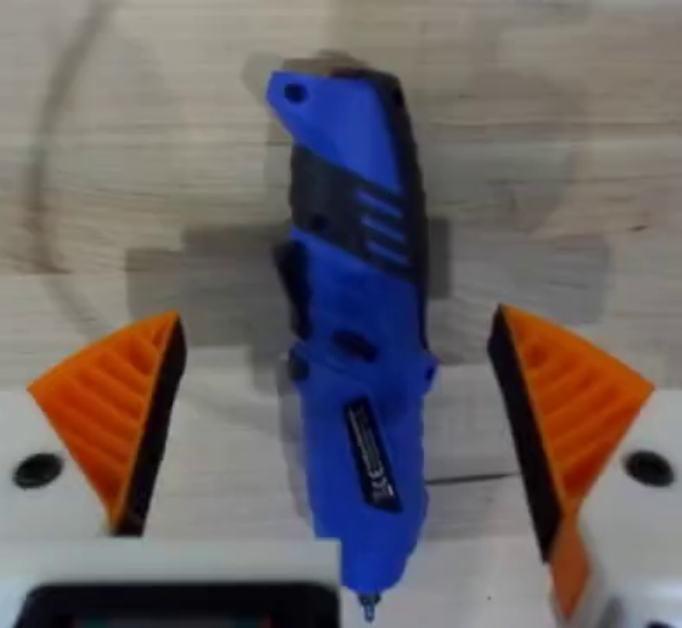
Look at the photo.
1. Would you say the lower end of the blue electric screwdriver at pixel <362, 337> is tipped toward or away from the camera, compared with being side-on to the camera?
away
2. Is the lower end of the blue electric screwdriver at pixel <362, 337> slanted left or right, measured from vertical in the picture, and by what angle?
right by 2°
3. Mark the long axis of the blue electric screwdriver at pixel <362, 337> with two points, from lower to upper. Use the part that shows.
<370, 620> and <354, 67>
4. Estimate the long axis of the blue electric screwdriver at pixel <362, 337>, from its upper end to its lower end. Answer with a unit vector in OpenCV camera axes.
[0.04, 0.96, 0.28]
